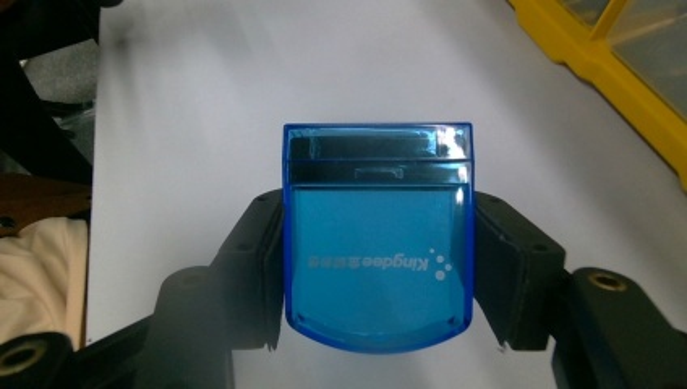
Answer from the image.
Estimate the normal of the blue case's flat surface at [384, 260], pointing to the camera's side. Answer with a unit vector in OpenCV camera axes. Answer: (-0.02, -0.10, -0.99)
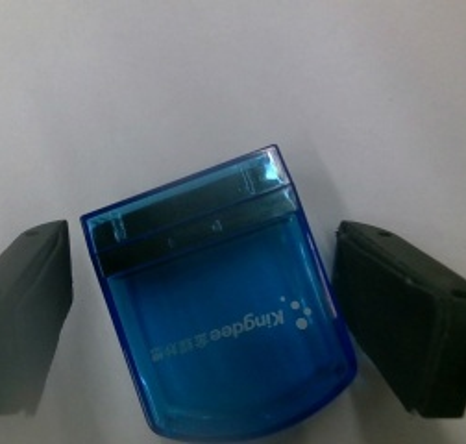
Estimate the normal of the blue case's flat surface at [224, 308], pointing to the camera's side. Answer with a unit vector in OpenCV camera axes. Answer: (0.05, -0.02, -1.00)
